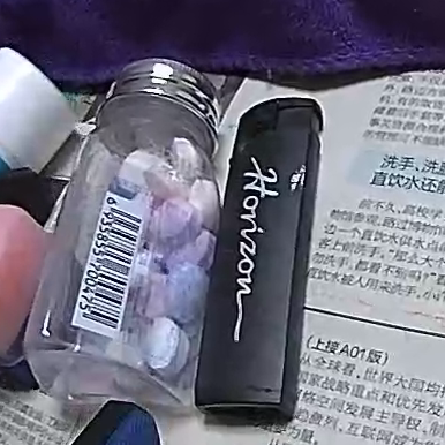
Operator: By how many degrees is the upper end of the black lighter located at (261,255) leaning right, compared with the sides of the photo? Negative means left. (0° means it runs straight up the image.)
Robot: 8
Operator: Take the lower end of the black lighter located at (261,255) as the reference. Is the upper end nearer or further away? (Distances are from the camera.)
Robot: Further away.
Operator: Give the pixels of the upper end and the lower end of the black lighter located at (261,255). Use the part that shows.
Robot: (286,94) and (242,417)
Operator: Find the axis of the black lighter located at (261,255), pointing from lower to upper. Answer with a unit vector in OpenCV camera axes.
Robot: x=0.16, y=-0.87, z=0.48
